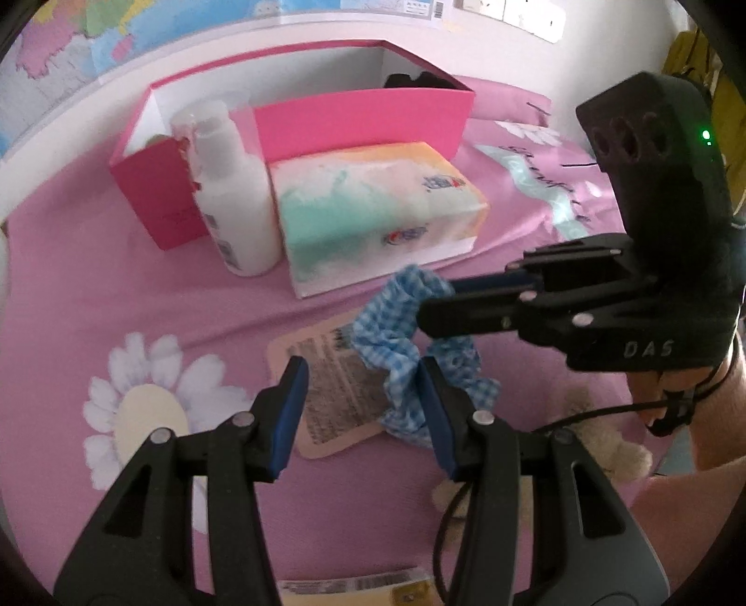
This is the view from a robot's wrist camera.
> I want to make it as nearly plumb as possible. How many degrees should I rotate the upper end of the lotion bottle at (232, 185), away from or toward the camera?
turn it 11 degrees toward the camera
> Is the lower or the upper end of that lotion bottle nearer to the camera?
upper
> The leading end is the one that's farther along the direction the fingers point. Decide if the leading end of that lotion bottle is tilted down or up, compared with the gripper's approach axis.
down
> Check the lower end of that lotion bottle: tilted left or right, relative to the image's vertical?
right
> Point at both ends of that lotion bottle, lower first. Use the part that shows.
(260, 274) and (211, 96)
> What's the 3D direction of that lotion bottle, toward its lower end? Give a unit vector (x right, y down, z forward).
[-0.01, 0.65, 0.76]
